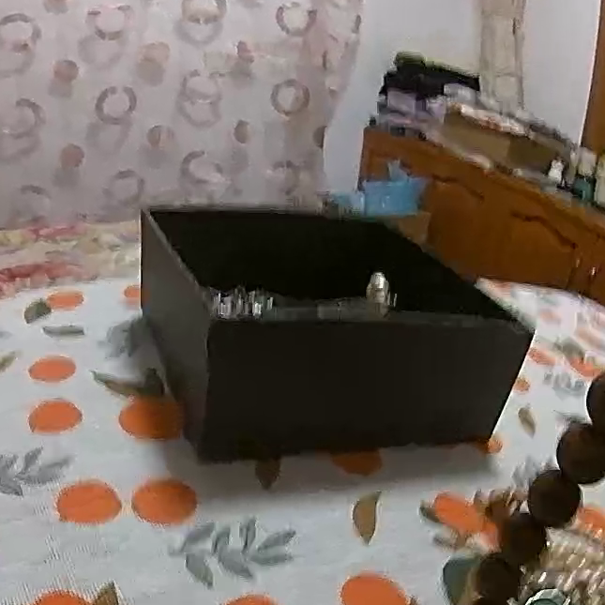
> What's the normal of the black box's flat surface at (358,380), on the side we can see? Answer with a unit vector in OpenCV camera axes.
(0.36, 0.43, -0.83)
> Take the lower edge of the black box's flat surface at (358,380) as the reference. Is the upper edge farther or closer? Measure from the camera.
closer
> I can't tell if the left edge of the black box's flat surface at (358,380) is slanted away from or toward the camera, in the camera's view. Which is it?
toward
